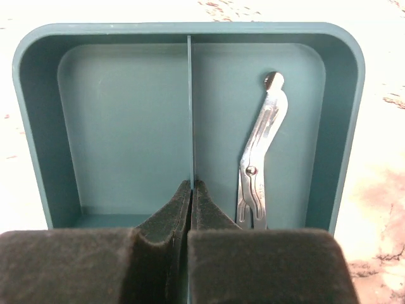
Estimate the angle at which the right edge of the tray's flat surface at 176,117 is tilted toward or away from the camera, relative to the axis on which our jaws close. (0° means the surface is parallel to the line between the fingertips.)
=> 2° away
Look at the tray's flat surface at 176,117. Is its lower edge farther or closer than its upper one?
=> farther
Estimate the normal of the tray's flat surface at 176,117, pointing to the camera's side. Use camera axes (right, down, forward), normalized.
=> [0.02, 0.32, -0.95]
